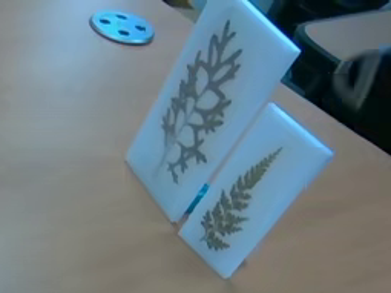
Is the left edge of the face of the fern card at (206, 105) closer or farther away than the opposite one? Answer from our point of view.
farther away

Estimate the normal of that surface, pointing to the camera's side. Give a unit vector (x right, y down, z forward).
x=-0.69, y=-0.09, z=-0.72

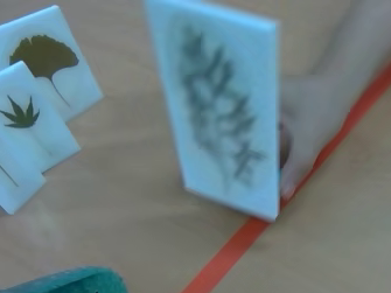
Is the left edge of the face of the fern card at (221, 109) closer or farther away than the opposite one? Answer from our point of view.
farther away

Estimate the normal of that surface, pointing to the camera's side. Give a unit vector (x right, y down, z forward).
x=-0.53, y=0.49, z=-0.69

